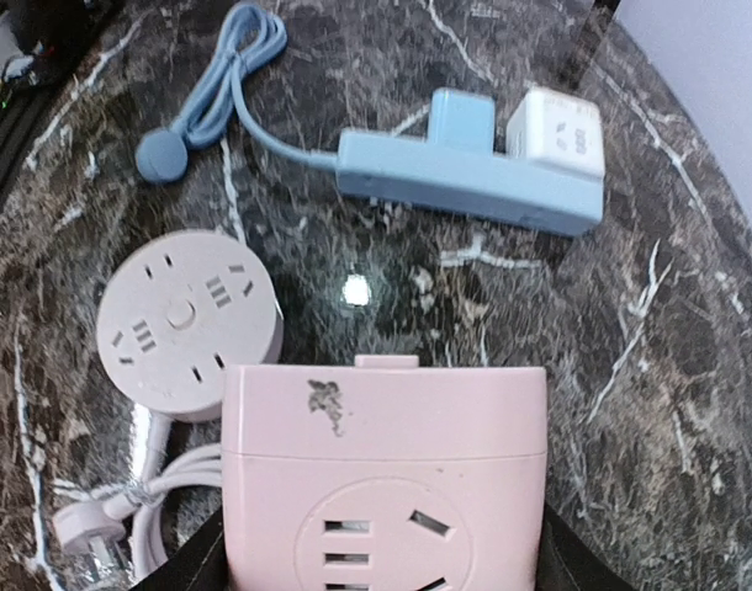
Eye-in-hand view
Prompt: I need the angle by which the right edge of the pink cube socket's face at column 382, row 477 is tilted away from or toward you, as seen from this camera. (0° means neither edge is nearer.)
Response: Away from me by 5 degrees

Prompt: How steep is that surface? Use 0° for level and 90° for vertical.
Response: 14 degrees

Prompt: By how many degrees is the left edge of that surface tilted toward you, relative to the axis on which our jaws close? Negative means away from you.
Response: 5

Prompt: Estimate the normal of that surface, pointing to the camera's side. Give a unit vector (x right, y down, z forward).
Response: [0.07, -0.19, -0.98]

